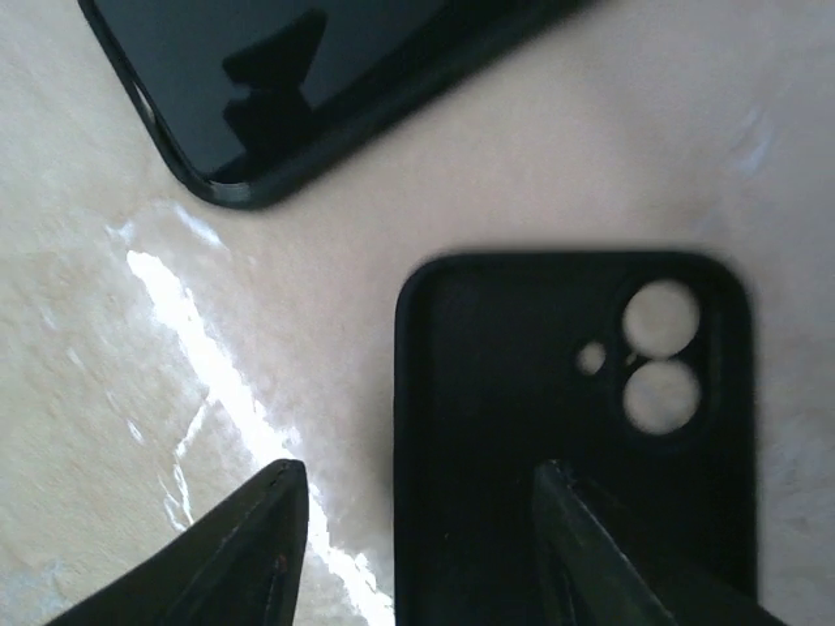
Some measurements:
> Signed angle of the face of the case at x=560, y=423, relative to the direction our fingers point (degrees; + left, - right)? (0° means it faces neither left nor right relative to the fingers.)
4
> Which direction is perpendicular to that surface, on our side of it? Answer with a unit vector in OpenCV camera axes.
[-0.08, -0.02, -1.00]
